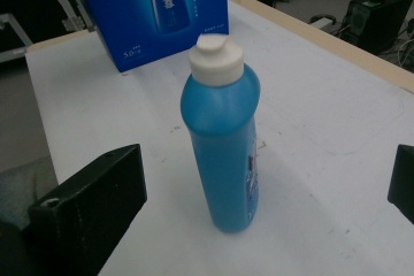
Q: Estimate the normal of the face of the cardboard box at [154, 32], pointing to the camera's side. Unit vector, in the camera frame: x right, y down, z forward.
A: x=0.48, y=0.60, z=-0.64
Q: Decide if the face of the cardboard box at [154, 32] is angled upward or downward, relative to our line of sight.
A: downward
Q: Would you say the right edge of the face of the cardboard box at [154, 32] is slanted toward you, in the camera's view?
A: nope
